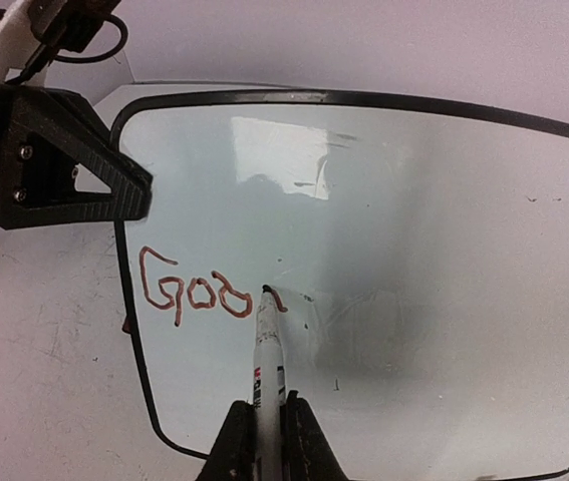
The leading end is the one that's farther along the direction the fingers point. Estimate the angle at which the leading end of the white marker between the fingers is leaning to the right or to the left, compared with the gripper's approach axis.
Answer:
0 deg
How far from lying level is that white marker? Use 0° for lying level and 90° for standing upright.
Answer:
25 deg
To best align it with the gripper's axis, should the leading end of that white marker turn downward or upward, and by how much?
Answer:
Turn it up by 2 deg
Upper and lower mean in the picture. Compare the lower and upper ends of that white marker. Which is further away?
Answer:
Upper
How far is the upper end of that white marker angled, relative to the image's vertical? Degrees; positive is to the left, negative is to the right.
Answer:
0
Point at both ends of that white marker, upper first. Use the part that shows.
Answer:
<267, 286> and <268, 480>
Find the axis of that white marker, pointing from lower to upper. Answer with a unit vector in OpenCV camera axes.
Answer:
[-0.05, -0.40, 0.91]
